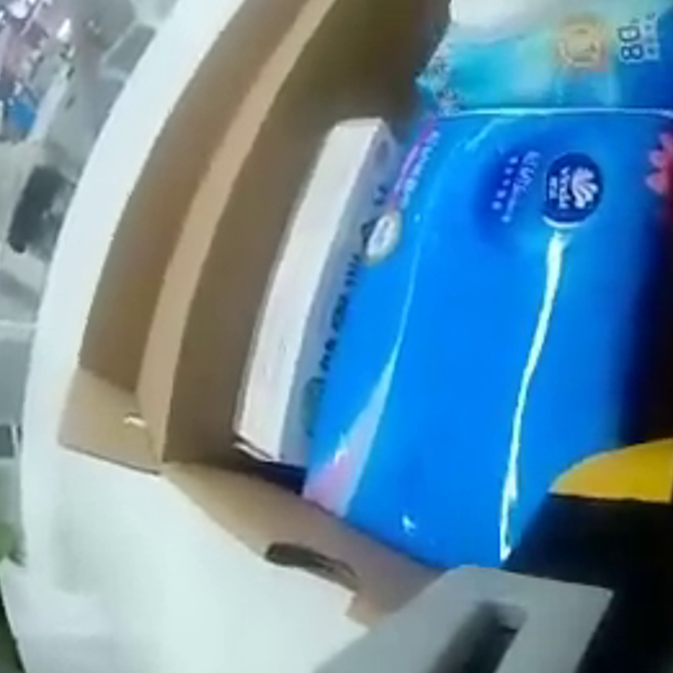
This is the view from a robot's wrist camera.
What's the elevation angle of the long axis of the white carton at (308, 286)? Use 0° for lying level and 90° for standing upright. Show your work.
Ends: lower (261, 458); upper (378, 121)
Axis, upper to lower (right, down, forward): (-0.34, 0.94, -0.05)
Up: (-0.71, -0.27, -0.65)
Result: 1 degree
